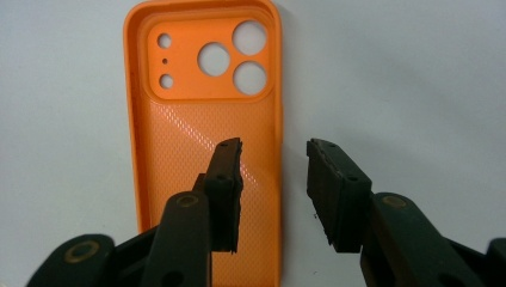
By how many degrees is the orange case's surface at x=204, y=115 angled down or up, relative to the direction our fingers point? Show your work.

Normal (right, down, forward): (-0.11, 0.14, -0.98)
Fingers: (-0.01, -0.31, 0.95)
Result: Up by 10 degrees

